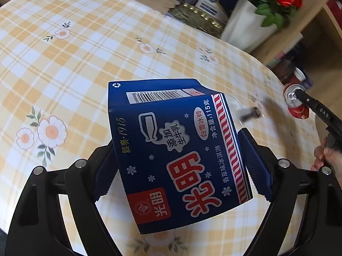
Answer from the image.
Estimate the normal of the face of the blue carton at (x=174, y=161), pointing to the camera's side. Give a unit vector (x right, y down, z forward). x=0.20, y=-0.04, z=-0.98
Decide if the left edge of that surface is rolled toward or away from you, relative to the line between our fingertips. Toward me
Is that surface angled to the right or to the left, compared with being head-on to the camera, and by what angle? To the right by 13°
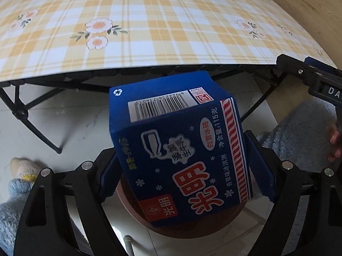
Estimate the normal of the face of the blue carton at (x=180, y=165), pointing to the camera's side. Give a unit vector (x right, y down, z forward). x=0.14, y=0.17, z=-0.98
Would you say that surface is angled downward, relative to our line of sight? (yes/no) Yes
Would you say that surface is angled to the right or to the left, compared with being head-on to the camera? To the right
